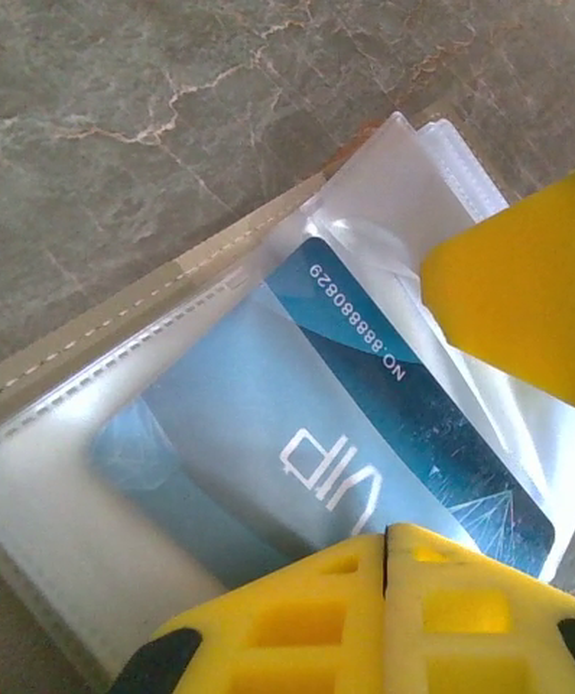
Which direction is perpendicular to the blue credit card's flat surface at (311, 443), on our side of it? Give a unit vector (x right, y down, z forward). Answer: [0.40, -0.19, -0.90]
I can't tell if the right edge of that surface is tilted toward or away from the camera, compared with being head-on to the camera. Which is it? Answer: away
